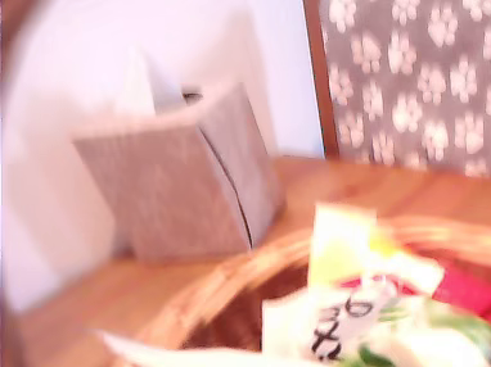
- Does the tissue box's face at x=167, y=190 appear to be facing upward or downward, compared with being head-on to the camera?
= Down
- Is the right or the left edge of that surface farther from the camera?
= Left
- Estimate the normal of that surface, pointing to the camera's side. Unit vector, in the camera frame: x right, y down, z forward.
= (-0.34, 0.47, -0.82)
